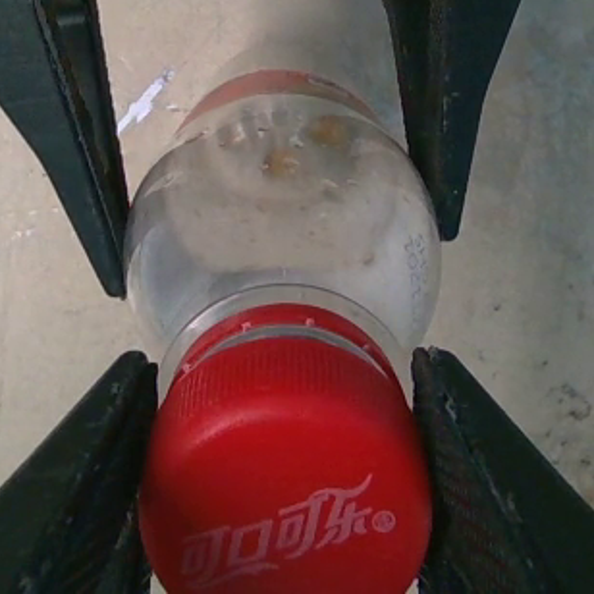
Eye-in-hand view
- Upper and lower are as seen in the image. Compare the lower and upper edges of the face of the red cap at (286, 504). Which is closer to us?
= Upper.
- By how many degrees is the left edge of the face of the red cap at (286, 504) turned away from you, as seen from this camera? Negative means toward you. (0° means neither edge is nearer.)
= -2
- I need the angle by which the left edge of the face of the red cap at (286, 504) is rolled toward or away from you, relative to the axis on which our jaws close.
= Toward by 2 deg.
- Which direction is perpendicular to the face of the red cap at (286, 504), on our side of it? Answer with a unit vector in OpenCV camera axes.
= x=0.05, y=0.43, z=-0.90
